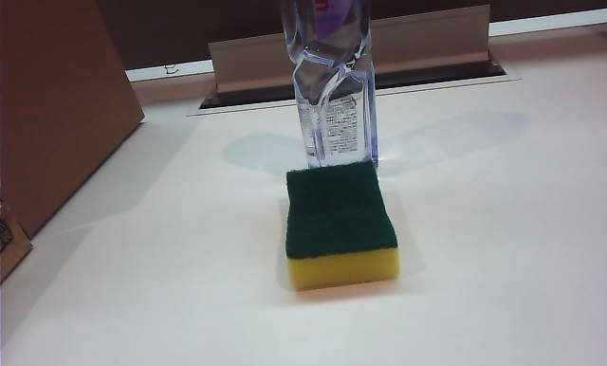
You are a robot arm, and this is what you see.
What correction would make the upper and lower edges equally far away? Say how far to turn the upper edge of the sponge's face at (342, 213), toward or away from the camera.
Turn it toward the camera by 52 degrees

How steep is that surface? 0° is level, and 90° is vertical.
1 degree

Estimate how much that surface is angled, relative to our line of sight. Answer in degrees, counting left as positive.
9

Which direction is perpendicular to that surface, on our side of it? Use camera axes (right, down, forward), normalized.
x=-0.15, y=-0.82, z=-0.55

